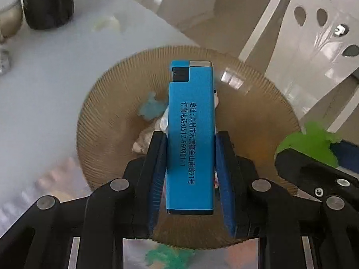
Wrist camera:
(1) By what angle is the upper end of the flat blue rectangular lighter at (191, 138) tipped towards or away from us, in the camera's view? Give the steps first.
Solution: Ends: upper (192, 60); lower (189, 214)
Axis, lower to upper (right, down, forward): (0.02, -1.00, 0.09)
Result: away from us by 5°
